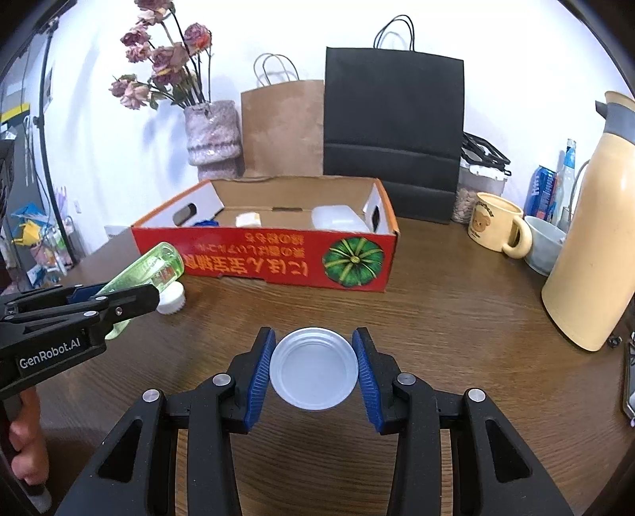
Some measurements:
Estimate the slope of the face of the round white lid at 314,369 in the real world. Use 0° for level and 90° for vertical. 18°.
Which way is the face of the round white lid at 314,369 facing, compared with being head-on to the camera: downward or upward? Up.
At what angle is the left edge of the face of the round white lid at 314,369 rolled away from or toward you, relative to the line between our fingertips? 1° away.
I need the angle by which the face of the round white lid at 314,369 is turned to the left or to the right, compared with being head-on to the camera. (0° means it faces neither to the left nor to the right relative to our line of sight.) 1° left.
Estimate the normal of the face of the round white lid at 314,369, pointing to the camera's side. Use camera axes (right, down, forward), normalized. [0.00, -0.64, -0.77]
